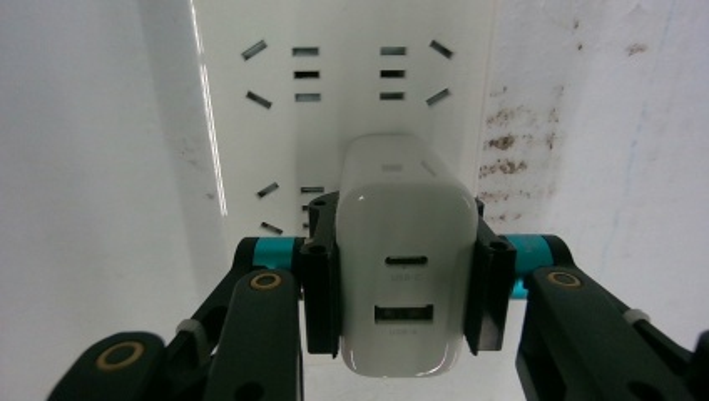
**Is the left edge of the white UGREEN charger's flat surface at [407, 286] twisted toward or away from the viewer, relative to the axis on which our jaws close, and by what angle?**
1° toward

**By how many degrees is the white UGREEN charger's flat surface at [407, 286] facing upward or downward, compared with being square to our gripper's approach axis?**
2° down

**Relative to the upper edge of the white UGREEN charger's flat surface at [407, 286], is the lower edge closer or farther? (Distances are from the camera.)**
farther

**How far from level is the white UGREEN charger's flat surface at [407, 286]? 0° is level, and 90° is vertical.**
4°

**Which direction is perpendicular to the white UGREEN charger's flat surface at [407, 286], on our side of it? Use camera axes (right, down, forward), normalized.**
x=0.02, y=0.34, z=-0.94

